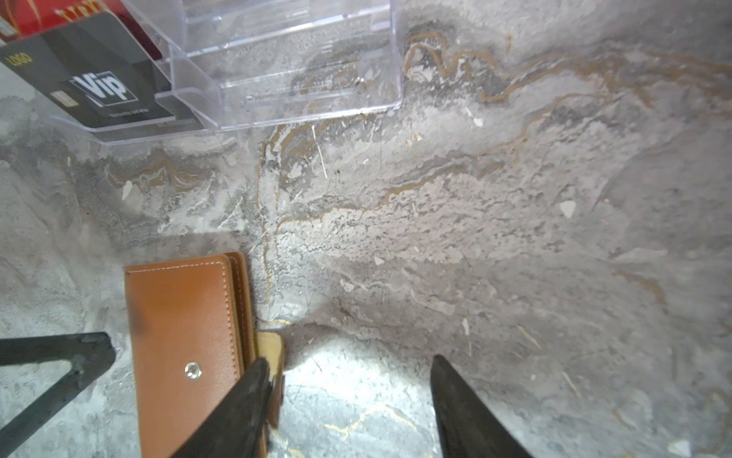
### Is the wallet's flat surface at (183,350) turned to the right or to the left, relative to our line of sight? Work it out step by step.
Normal (right, down, forward): x=-0.21, y=0.04, z=-0.98
Result: to the left

